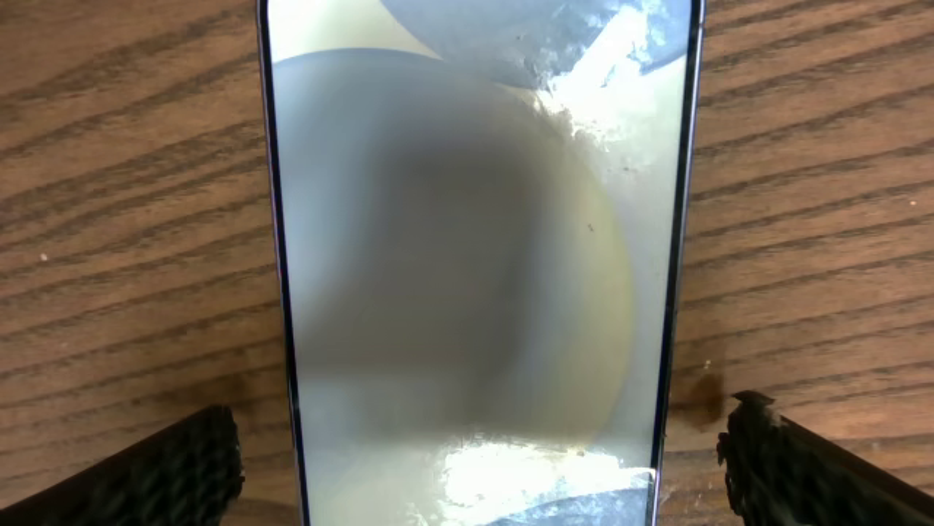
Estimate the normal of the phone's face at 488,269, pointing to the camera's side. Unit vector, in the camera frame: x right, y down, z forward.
(-0.03, 0.22, -0.97)

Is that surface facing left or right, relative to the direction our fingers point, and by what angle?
Left by 2°.

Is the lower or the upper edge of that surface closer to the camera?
Upper.

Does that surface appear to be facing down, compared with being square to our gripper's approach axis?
No.

